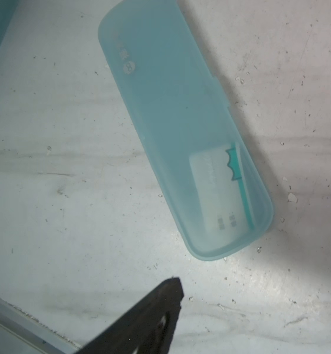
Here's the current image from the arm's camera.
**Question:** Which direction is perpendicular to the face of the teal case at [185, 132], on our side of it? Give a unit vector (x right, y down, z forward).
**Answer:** x=-0.51, y=-0.08, z=-0.86

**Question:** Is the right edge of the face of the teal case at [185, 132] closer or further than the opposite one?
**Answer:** Closer.

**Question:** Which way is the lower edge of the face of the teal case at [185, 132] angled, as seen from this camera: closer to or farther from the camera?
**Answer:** Closer.

